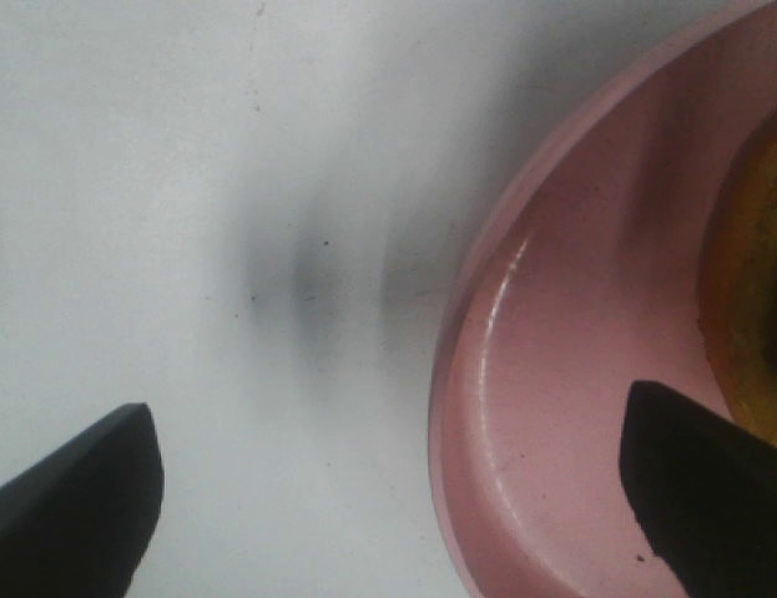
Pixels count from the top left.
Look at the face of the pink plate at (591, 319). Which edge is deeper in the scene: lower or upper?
Lower.
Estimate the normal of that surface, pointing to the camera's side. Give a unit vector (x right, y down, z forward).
[0.01, 0.37, -0.93]
